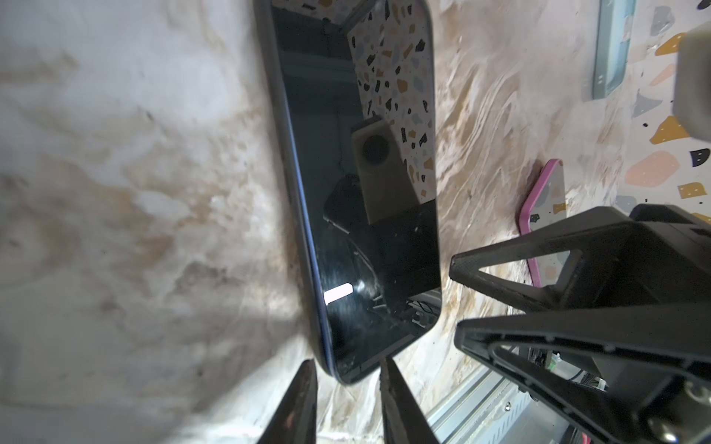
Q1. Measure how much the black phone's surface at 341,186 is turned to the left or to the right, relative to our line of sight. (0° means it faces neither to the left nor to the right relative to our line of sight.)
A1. 28 degrees right

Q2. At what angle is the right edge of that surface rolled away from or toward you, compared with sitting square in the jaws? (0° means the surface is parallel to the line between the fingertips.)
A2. 30 degrees away

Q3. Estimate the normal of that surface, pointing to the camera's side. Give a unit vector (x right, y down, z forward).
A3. [0.52, 0.12, -0.84]

